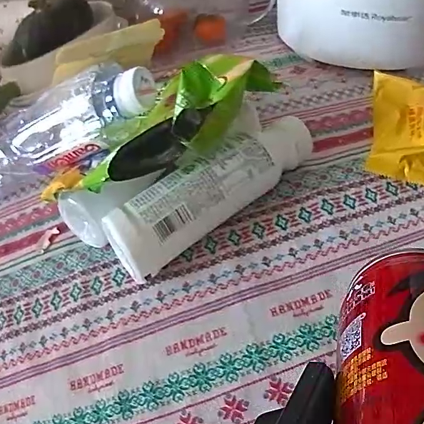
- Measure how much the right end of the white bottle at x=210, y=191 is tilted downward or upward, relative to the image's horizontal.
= up by 34°
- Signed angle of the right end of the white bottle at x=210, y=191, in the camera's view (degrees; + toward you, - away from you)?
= -22
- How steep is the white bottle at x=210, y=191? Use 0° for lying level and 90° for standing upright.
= 2°
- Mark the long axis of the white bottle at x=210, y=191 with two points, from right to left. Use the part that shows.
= x=307, y=130 and x=118, y=258
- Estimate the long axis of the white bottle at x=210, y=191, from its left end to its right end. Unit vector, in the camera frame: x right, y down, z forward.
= (0.78, -0.53, 0.33)
